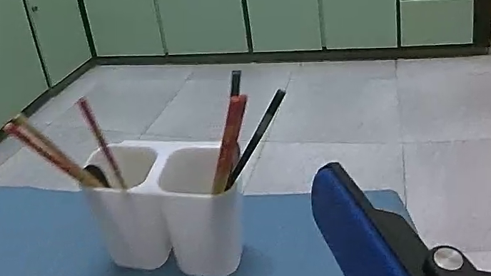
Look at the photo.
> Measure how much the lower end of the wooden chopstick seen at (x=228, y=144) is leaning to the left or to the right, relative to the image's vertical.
Left by 13°.
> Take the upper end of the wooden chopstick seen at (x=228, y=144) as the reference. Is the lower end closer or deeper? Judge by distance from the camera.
Deeper.
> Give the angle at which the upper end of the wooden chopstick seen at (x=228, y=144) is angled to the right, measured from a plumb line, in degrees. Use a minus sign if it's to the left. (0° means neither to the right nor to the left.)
14
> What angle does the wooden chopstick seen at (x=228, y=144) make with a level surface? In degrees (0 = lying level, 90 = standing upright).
68°.
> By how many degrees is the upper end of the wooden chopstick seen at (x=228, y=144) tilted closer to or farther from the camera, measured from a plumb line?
Closer by 17°.
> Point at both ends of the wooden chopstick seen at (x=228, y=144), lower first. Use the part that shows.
(x=216, y=195) and (x=239, y=94)
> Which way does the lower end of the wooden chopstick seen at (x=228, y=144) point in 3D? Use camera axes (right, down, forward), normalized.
(-0.17, 0.67, 0.72)
